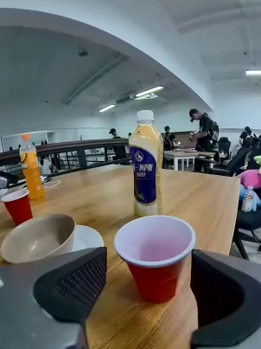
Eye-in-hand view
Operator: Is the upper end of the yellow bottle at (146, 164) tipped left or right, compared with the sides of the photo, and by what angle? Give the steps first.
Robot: Ends: upper (144, 110); lower (148, 216)
Result: 2 degrees left
